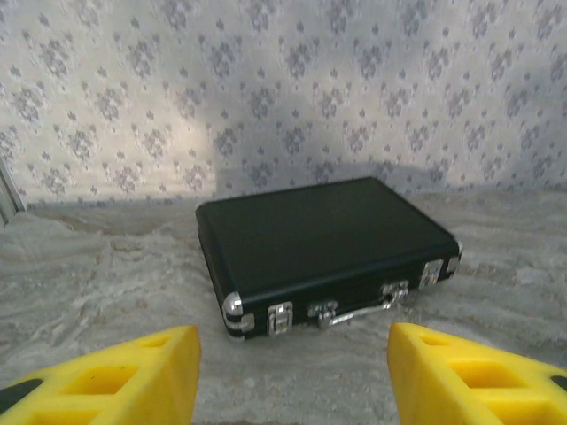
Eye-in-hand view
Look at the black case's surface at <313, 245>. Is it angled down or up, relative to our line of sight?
Up
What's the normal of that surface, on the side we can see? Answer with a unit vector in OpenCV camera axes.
x=0.02, y=-0.84, z=-0.55
